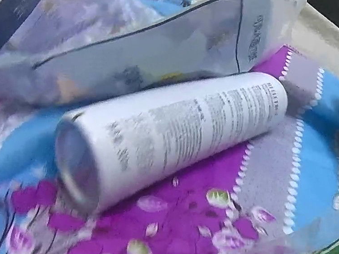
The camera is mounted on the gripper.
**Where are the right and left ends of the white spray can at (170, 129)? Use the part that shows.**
(286, 96) and (60, 175)

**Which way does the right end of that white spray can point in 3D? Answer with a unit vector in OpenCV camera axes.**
x=0.73, y=-0.22, z=0.65

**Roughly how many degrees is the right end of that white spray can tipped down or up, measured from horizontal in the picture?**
19° up

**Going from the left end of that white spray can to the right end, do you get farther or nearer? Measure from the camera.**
farther

